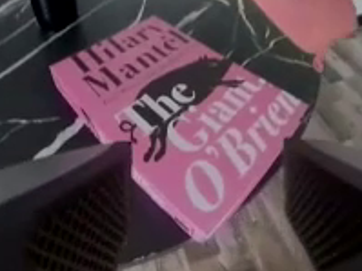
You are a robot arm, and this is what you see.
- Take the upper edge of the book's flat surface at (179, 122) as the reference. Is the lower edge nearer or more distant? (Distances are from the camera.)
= nearer
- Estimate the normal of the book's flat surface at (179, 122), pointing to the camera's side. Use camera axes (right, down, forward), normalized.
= x=-0.02, y=-0.54, z=-0.84
